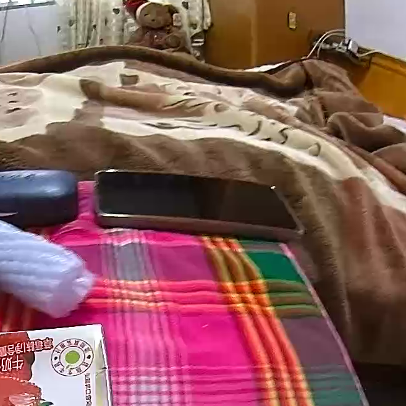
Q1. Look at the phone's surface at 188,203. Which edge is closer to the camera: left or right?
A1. left

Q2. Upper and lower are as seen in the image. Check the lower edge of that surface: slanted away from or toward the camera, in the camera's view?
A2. toward

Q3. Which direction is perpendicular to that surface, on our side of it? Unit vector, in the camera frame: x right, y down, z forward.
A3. (0.18, -0.85, -0.49)

